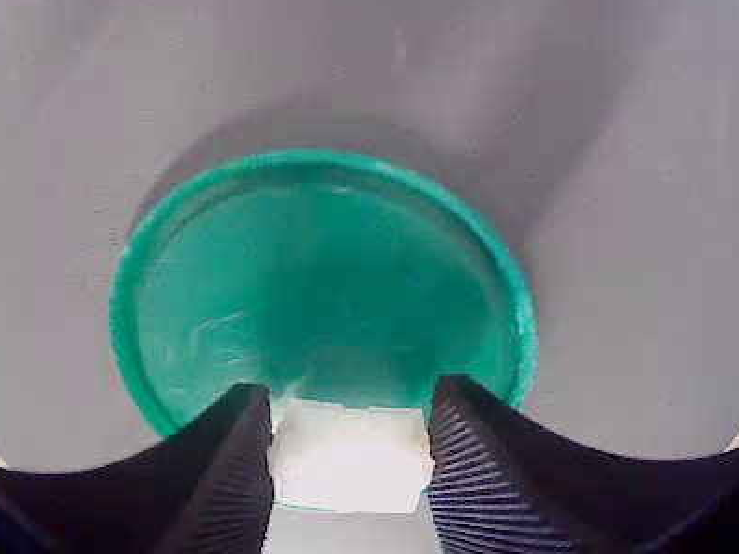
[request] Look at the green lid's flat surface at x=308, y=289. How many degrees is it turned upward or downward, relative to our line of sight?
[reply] 18 deg downward
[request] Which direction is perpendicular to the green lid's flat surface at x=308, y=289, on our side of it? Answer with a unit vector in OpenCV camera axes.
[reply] (0.02, 0.28, -0.96)
